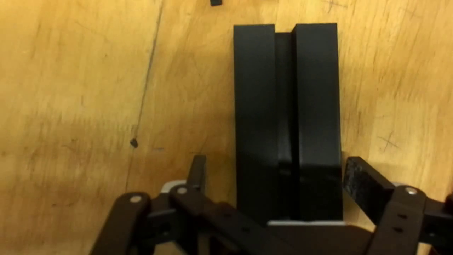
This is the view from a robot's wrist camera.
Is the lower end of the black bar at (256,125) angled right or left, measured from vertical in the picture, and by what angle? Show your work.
Ends: lower (258,225); upper (254,24)
Result: 1 degree right
